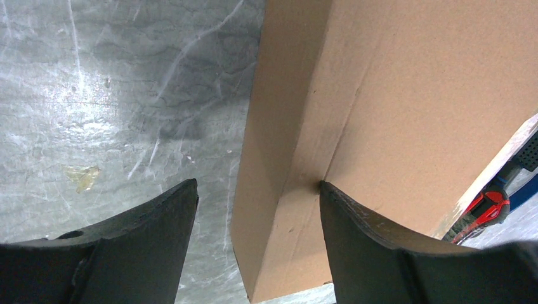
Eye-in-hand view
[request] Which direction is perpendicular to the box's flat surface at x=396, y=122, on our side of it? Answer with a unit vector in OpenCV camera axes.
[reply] (0.33, 0.54, -0.77)
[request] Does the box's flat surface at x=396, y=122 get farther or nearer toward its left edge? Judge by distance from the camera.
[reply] Nearer.
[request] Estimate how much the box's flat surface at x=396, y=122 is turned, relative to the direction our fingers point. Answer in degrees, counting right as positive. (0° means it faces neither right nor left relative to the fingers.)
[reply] 20
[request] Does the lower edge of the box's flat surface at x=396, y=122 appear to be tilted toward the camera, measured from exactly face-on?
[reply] No.
